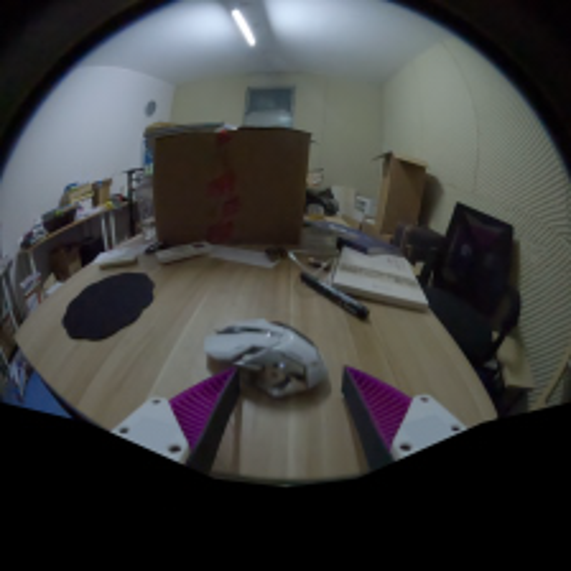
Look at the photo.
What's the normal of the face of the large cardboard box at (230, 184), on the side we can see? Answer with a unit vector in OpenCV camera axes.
[0.10, 0.48, -0.87]
